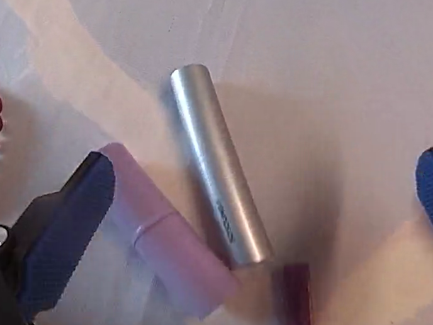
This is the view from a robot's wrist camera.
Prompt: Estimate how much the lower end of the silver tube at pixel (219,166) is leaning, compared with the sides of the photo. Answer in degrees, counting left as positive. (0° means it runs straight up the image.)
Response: -19

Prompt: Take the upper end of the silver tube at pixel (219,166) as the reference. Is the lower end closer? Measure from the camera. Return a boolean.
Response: true

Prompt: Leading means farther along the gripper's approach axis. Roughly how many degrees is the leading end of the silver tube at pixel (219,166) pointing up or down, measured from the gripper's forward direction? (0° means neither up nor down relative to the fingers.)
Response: up by 43 degrees

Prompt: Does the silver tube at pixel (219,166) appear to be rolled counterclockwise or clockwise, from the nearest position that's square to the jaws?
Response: counterclockwise

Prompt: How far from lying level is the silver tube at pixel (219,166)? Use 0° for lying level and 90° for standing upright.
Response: 0 degrees

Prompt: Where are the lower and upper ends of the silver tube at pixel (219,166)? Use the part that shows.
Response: (256,264) and (186,65)

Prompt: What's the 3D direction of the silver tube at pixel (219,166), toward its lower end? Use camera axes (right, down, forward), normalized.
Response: (0.30, 0.91, -0.27)

